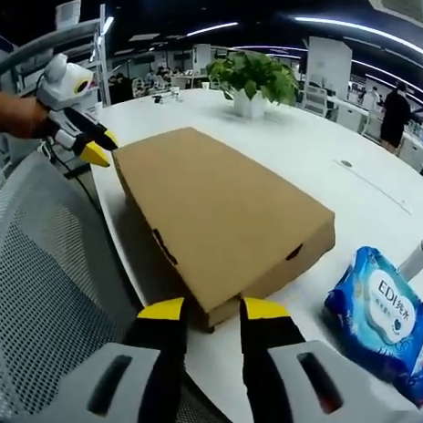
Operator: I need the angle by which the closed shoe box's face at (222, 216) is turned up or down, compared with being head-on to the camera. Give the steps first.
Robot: Normal (right, down, forward): x=-0.03, y=-0.73, z=-0.68
Result: Up by 46°.
